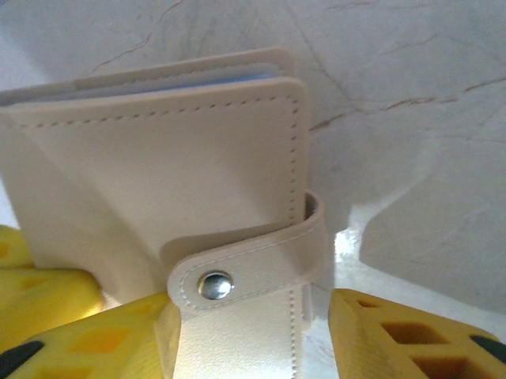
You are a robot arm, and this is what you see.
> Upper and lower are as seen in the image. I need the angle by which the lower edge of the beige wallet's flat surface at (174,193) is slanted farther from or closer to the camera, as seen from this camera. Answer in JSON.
{"direction": "farther", "degrees": 30}
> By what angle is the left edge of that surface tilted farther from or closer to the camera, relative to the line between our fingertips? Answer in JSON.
{"direction": "closer", "degrees": 1}
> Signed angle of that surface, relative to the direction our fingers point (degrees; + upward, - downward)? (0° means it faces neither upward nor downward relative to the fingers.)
-3
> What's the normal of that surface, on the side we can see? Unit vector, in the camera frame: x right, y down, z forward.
(0.03, 0.49, -0.87)
